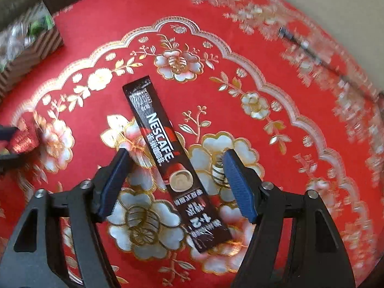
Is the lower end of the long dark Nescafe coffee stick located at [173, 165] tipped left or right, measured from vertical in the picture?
Right.
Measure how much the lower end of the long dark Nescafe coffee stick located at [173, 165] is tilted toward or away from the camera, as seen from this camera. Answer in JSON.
{"direction": "toward", "degrees": 11}
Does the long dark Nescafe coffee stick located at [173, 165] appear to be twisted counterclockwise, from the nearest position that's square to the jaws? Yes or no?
Yes.
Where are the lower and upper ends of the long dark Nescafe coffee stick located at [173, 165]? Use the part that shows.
[216, 247] and [135, 79]
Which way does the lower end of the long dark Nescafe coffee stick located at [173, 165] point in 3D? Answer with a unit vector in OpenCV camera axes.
x=0.45, y=0.87, z=-0.21
